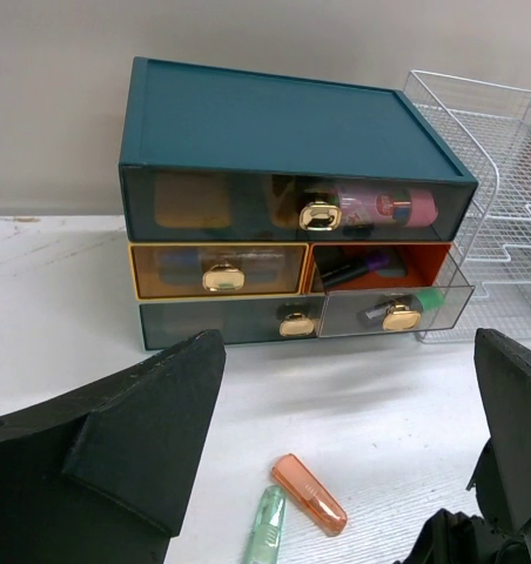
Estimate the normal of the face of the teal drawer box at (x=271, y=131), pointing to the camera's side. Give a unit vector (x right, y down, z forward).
(0.09, -0.73, -0.68)

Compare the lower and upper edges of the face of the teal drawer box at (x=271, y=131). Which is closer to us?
the lower edge

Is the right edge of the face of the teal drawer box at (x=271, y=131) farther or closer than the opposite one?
farther

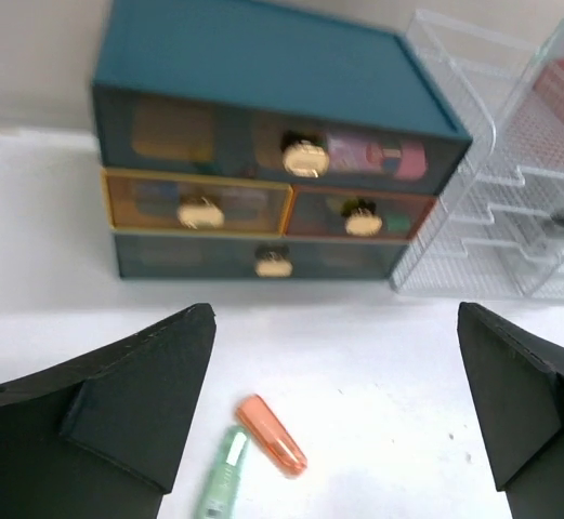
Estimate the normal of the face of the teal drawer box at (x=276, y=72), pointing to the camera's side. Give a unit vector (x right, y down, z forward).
(0.19, -0.64, -0.75)

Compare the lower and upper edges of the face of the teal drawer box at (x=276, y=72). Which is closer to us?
the lower edge

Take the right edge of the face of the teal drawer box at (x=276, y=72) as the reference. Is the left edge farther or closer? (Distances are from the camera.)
closer

